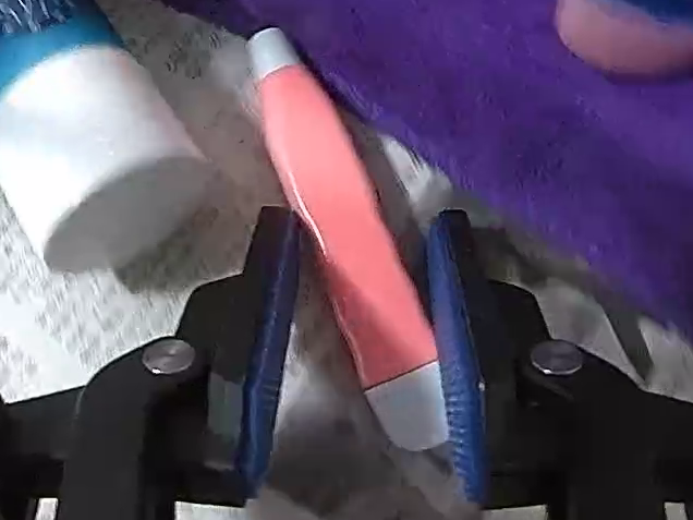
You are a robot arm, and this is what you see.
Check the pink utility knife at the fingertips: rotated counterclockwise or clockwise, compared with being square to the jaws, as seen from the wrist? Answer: CCW
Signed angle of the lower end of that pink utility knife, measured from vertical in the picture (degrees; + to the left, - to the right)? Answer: -22
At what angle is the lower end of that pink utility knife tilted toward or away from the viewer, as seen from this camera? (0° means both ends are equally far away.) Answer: Toward by 12°
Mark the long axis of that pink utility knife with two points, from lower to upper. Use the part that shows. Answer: column 434, row 447 and column 266, row 29
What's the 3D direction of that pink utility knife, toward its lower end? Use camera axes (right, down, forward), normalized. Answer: x=0.36, y=0.92, z=-0.15
